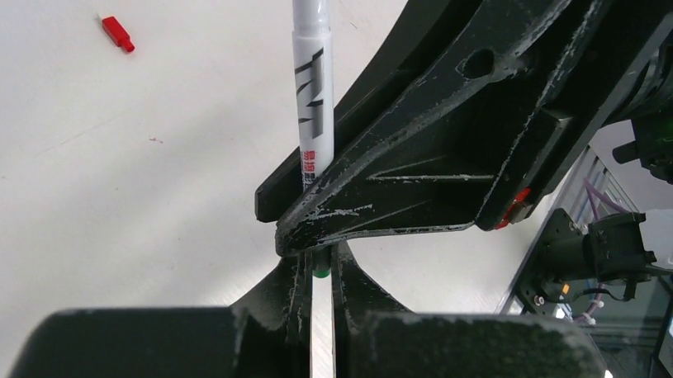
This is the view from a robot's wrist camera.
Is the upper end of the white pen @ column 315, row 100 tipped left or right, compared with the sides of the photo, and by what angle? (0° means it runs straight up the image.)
1° left.
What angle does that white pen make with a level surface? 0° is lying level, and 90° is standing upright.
51°.
